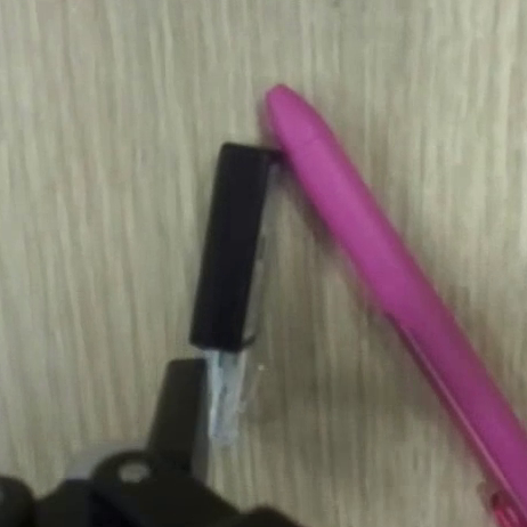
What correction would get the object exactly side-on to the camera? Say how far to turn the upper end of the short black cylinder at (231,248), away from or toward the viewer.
Turn it away from the viewer by 6 degrees

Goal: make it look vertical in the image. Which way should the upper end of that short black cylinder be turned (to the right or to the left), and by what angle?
Turn it left by 9 degrees

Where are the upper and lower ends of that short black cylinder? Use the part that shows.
(247,143) and (215,352)

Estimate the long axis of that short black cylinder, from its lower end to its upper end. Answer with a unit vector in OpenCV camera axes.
[0.16, -0.98, -0.11]

